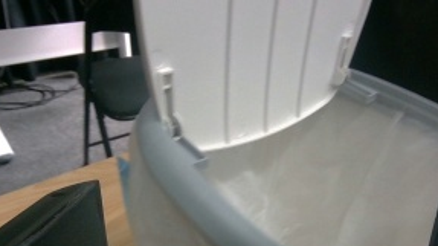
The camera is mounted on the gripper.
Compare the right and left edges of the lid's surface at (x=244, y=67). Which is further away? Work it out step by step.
Normal (right, down, forward): x=0.61, y=0.36, z=-0.71
Result: The right edge.
